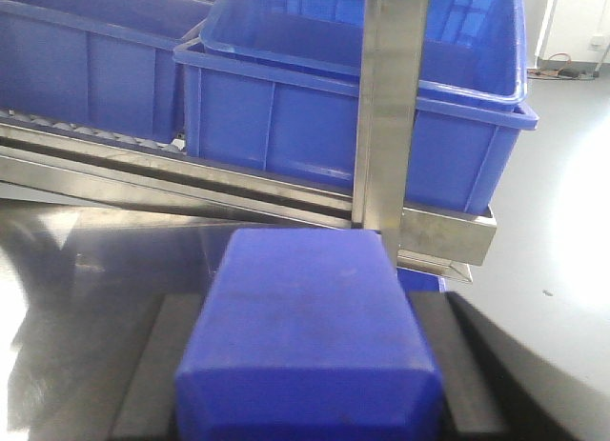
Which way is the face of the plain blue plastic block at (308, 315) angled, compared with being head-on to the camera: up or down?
up
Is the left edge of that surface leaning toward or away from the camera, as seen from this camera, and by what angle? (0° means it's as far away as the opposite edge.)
0 degrees
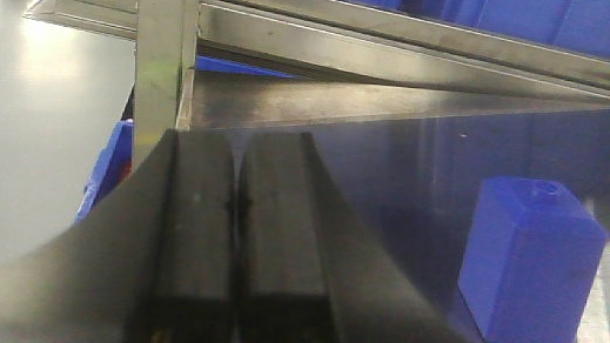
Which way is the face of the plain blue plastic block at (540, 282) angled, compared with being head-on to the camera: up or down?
down
